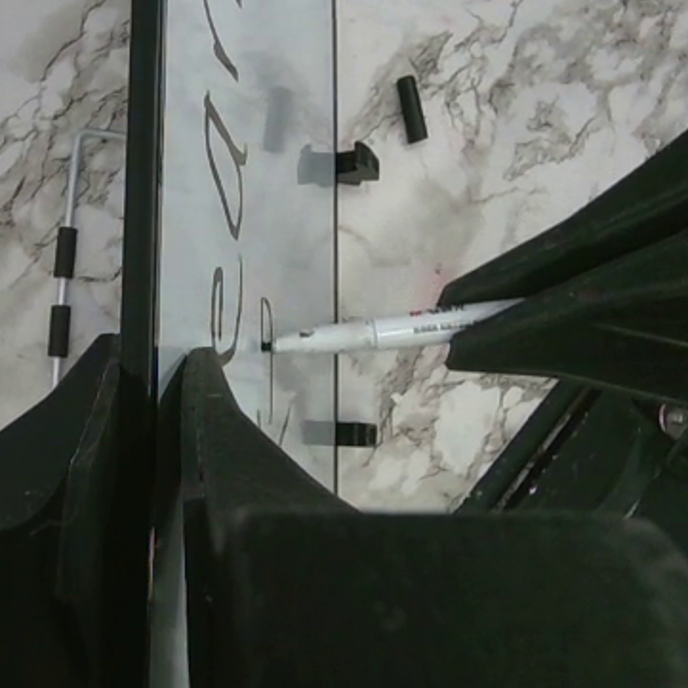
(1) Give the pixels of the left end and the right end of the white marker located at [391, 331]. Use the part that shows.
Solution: [273, 349] and [519, 310]
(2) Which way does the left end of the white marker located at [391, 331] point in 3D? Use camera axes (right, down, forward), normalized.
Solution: x=-0.98, y=0.16, z=0.12
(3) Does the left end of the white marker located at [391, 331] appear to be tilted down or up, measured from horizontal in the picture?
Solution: Down
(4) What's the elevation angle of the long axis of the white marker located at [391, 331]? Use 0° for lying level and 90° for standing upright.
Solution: 35°
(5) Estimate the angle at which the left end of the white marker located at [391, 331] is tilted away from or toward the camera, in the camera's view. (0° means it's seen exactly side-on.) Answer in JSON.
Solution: {"direction": "away", "degrees": 3}
